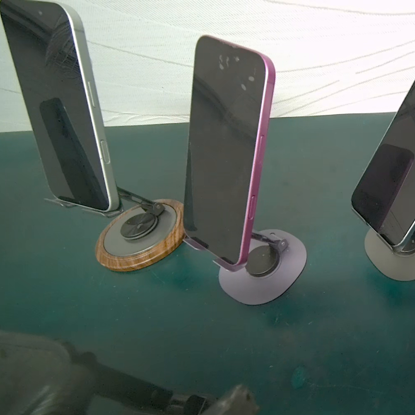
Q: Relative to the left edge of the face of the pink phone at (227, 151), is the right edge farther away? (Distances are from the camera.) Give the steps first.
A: Normal (right, down, forward): [-0.82, 0.13, -0.56]
Result: No
